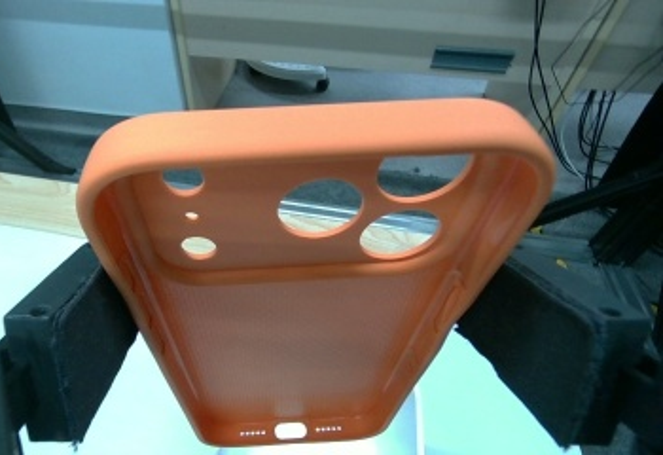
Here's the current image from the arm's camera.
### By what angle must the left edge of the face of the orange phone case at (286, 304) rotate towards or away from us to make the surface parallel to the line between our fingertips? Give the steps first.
Normal (right, down, forward): (0.13, 0.71, -0.69)
Line between the fingertips: (0.98, 0.01, 0.18)
Result: turn it away from us by 1 degree

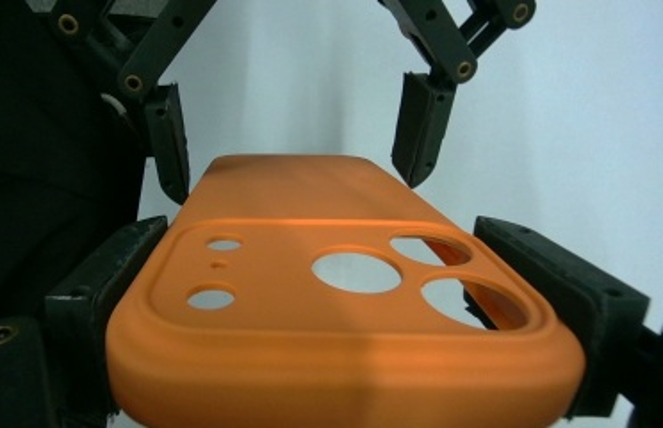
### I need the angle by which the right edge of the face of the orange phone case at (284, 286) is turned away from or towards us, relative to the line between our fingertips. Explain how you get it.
Normal (right, down, forward): (0.09, -0.90, -0.43)
Line between the fingertips: (0.99, 0.01, 0.13)
Result: away by 2 degrees

